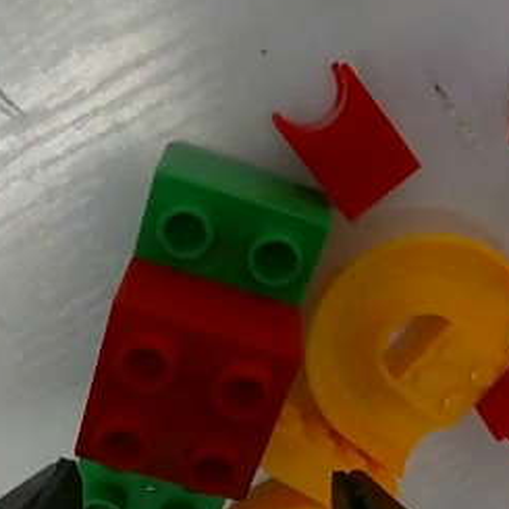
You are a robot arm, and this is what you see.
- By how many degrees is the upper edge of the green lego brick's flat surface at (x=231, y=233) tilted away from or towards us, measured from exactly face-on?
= 18 degrees towards
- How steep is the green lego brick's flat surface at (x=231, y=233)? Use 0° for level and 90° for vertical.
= 8 degrees
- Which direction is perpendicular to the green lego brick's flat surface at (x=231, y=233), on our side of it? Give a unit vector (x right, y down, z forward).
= [-0.05, 0.34, -0.94]
